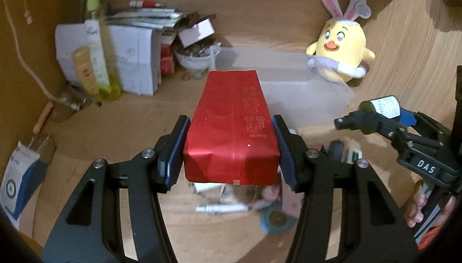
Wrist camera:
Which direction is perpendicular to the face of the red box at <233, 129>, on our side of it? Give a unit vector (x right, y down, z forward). [0.01, -0.76, -0.65]
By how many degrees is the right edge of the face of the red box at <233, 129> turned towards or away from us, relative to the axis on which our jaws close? 0°
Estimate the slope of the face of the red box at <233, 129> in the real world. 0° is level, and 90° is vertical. 11°
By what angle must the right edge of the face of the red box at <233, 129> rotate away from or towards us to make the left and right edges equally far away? turn it 1° towards us
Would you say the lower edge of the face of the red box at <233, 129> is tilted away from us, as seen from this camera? no
